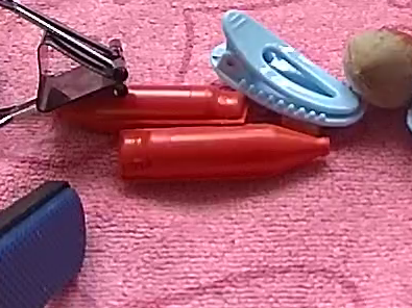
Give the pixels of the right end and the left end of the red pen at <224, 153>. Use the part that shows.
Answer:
<329, 146> and <118, 159>
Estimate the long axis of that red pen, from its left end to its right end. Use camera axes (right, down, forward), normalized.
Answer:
(1.00, -0.07, -0.05)
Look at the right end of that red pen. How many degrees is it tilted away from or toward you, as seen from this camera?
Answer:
2° toward
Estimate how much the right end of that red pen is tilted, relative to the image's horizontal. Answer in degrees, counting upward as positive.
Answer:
4
